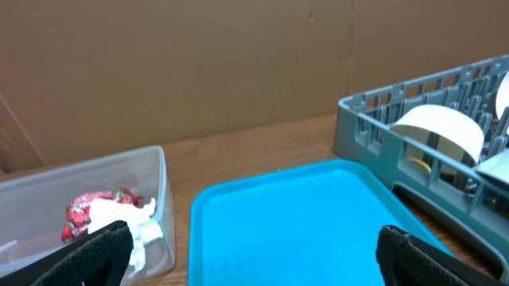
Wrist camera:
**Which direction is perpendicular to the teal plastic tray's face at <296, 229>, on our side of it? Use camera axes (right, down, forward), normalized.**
[-0.13, -0.86, -0.50]

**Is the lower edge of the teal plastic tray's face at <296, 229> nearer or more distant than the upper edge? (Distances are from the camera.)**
Nearer.

